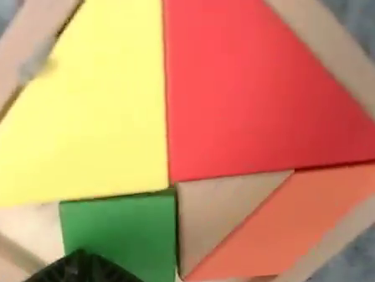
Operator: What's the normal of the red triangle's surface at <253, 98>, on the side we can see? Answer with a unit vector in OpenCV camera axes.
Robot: (0.23, 0.23, -0.95)
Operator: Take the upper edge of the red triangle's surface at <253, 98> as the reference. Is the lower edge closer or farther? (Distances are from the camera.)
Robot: farther
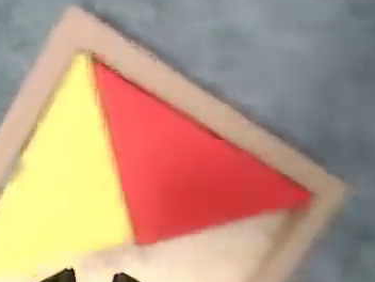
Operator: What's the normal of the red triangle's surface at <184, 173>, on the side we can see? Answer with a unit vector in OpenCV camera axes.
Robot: (0.21, 0.10, -0.97)
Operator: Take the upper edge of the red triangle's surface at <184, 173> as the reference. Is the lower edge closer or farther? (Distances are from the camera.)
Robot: farther
